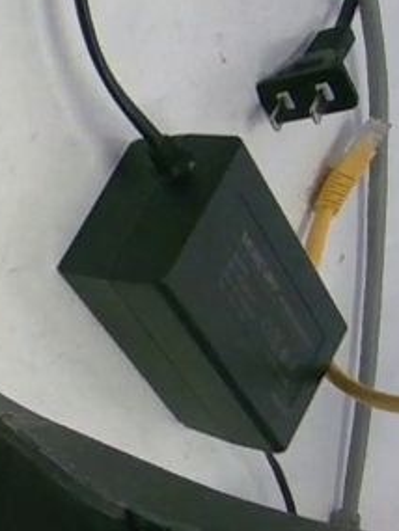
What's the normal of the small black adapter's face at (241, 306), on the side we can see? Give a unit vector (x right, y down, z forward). [0.86, 0.12, -0.50]
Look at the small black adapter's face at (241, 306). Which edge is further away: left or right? right
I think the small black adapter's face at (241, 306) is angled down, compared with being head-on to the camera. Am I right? yes
